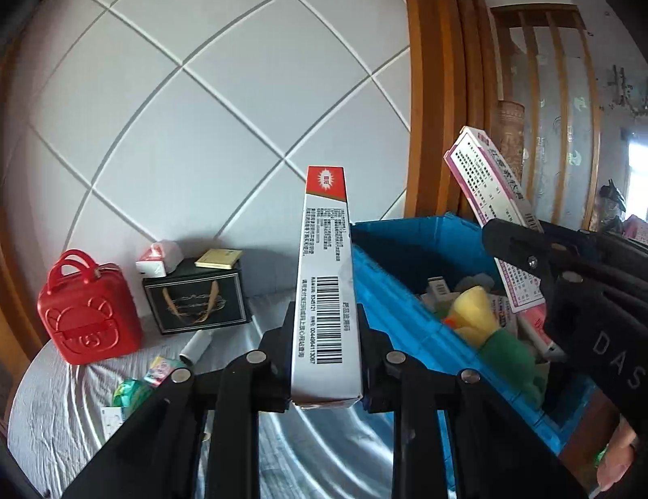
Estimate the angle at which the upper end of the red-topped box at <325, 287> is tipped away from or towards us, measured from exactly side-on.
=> 43° away from us
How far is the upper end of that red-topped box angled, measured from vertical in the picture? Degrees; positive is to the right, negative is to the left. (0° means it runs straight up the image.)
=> 0
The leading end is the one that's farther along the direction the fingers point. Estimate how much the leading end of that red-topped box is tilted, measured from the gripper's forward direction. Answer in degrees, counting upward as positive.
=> 33
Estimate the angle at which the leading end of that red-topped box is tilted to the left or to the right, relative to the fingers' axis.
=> 1° to the right
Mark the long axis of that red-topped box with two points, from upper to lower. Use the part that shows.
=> <325, 166> and <325, 408>
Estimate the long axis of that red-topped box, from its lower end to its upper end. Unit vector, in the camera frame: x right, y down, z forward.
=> (0.00, -0.75, 0.66)
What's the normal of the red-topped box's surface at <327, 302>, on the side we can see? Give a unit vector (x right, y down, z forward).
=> (0.03, -0.66, -0.75)
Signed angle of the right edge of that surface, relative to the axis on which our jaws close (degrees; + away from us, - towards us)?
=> 1
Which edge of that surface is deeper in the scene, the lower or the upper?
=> the upper edge
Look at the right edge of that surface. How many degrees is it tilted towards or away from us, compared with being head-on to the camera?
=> 3° away from us
